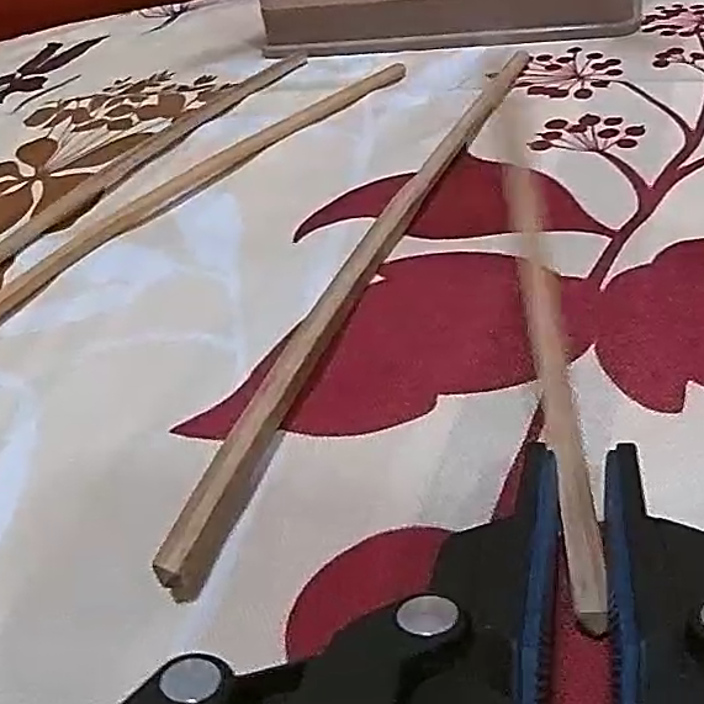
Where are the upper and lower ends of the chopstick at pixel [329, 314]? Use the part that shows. [522, 52] and [159, 587]
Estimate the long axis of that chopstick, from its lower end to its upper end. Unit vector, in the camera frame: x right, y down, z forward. [0.41, -0.66, 0.63]
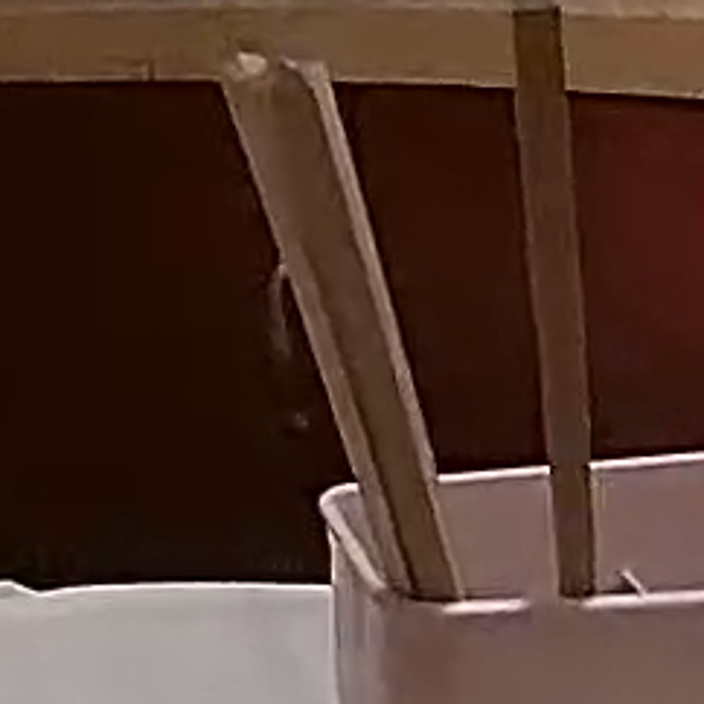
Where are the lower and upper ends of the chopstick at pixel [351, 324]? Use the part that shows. [430, 606] and [268, 44]
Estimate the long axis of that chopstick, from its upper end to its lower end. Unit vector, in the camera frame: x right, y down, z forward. [0.22, 0.76, 0.61]
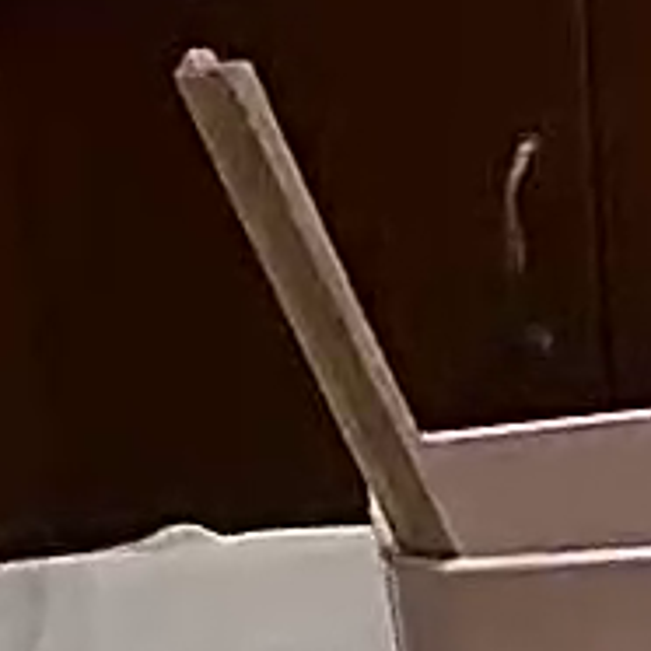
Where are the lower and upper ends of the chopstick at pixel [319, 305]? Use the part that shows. [440, 562] and [203, 46]
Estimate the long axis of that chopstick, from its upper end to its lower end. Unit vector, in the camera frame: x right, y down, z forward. [0.35, 0.74, 0.58]
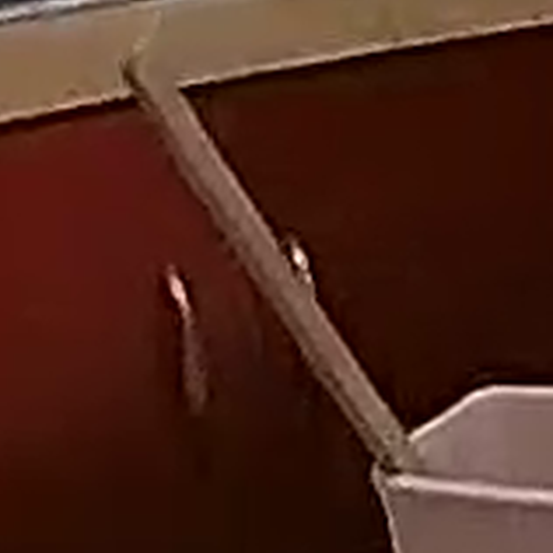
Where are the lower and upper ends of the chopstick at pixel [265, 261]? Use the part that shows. [405, 468] and [132, 50]
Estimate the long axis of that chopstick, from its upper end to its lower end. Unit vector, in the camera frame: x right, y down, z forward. [0.56, 0.80, 0.21]
